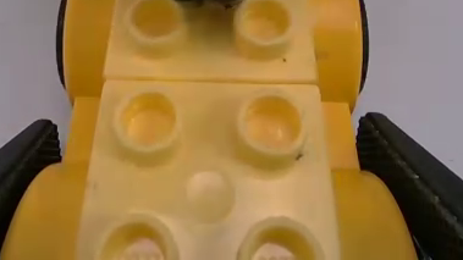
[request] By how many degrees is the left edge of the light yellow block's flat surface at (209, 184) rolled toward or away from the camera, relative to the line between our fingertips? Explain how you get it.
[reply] Normal (right, down, forward): [0.05, -0.33, -0.94]
Line between the fingertips: [1.00, -0.01, 0.05]
Result: 1 deg toward
